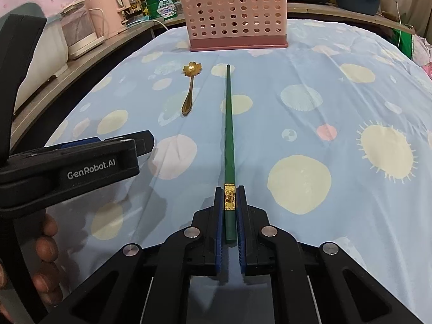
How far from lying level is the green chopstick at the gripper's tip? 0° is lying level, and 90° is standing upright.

3°

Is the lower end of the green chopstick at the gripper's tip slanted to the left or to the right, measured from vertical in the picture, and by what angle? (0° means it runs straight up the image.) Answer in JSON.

{"direction": "right", "degrees": 1}

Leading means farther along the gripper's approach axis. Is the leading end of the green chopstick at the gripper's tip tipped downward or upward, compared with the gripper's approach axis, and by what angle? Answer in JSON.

{"direction": "up", "degrees": 30}

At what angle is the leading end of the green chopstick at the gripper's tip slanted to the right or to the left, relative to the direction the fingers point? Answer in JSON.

{"direction": "left", "degrees": 1}

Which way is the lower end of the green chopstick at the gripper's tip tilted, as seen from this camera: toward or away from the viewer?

toward

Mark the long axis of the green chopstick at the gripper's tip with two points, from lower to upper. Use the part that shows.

(230, 243) and (228, 64)

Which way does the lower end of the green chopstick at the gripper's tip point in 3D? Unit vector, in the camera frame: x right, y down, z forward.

x=-0.04, y=0.76, z=-0.65

